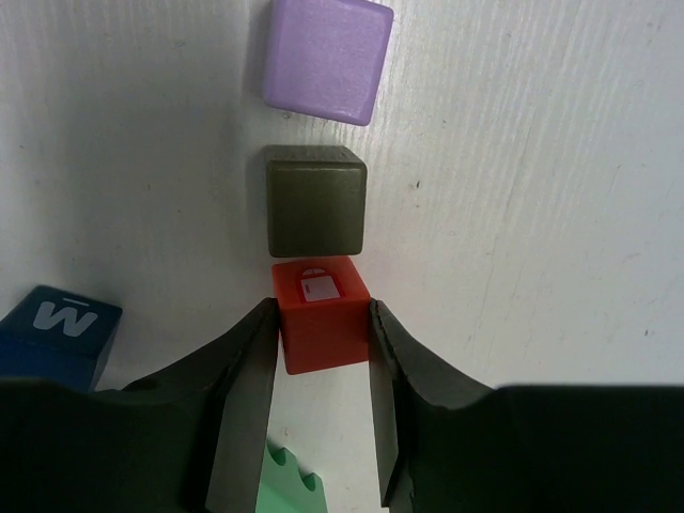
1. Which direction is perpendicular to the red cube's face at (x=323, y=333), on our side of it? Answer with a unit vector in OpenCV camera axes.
x=0.27, y=0.44, z=-0.86
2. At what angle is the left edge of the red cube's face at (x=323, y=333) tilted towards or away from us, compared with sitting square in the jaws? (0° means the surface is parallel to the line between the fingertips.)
16° towards
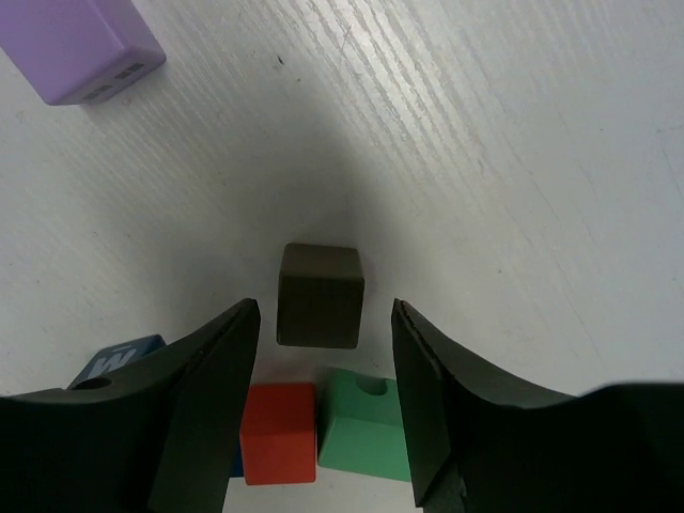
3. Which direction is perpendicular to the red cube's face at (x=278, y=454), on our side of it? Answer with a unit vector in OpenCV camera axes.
x=0.06, y=0.37, z=-0.93
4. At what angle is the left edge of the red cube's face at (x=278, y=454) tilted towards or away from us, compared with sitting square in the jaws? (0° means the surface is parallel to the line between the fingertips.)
4° towards
